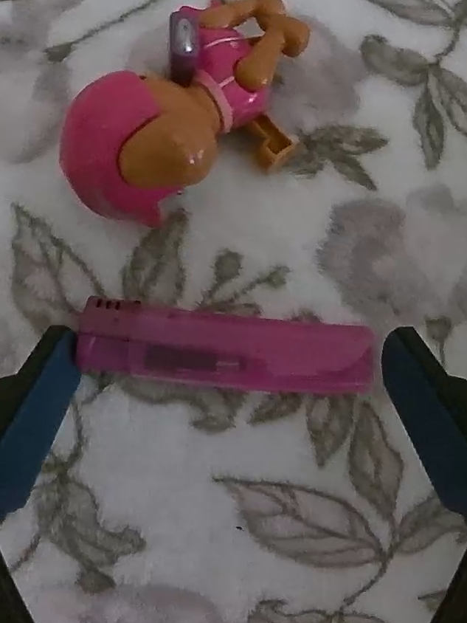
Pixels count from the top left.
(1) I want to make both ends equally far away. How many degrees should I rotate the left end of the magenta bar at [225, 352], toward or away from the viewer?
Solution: turn it 5 deg away from the viewer
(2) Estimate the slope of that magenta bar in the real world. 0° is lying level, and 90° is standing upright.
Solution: 1 deg
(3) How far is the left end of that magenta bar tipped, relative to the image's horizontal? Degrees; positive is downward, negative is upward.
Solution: -7
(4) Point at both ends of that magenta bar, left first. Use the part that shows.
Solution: [78, 330] and [374, 365]
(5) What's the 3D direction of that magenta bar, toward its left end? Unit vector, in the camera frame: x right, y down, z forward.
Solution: [-0.99, -0.12, -0.08]
